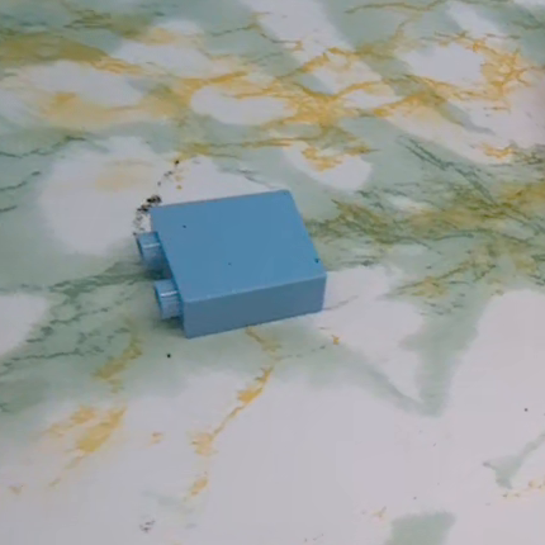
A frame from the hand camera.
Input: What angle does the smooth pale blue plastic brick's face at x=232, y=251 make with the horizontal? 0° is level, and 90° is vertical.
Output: 2 degrees.
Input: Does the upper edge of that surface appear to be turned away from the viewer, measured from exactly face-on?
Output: Yes.
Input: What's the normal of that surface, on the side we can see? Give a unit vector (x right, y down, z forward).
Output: (0.07, -0.62, -0.78)
